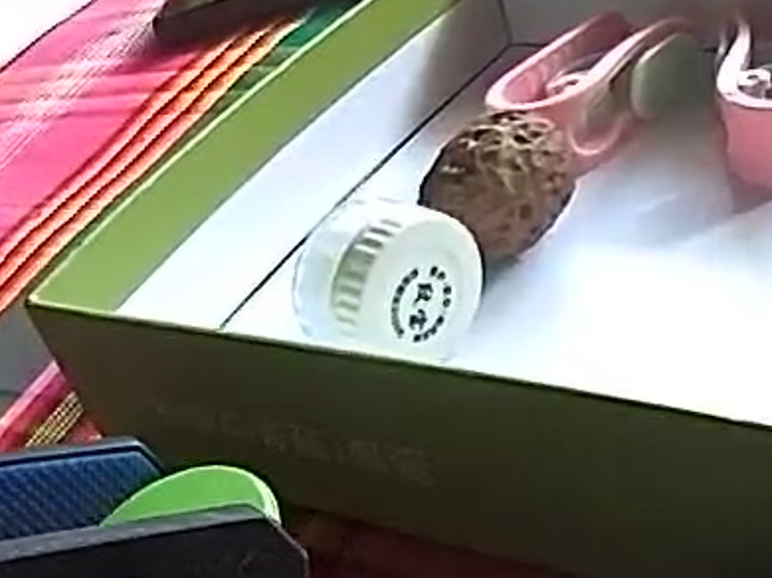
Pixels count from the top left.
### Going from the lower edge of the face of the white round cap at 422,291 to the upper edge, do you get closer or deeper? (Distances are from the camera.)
closer

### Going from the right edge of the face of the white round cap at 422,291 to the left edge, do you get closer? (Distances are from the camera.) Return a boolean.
true

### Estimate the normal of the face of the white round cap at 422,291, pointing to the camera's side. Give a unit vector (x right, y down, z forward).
(0.62, 0.22, -0.75)

